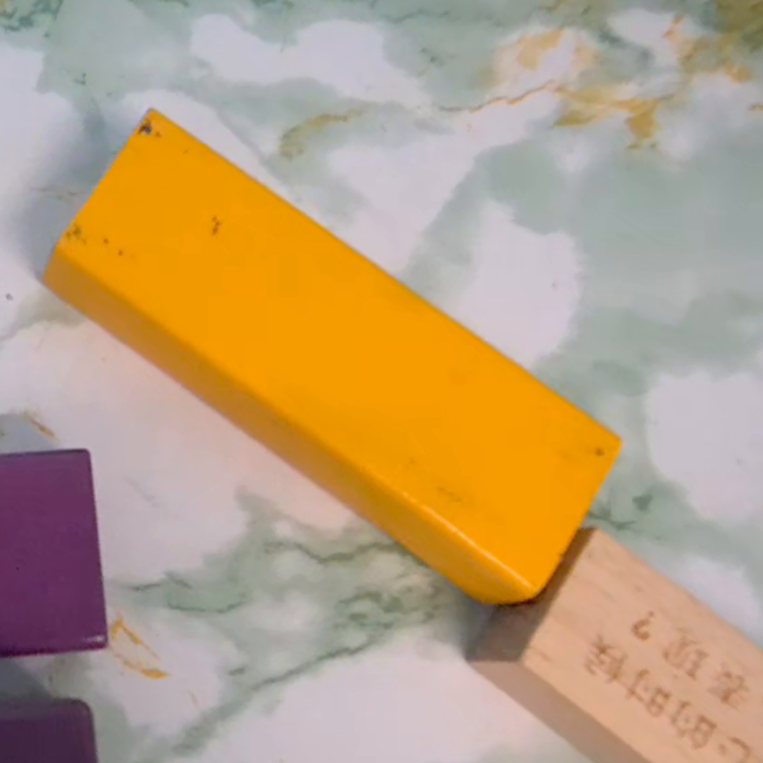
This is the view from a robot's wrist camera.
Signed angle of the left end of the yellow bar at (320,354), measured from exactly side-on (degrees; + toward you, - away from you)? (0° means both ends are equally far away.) 11
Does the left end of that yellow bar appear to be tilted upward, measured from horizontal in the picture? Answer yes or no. yes
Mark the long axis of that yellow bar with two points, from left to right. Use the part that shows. (91,190) and (585,544)
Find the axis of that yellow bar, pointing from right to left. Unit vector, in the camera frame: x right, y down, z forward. x=-0.77, y=-0.59, z=-0.23
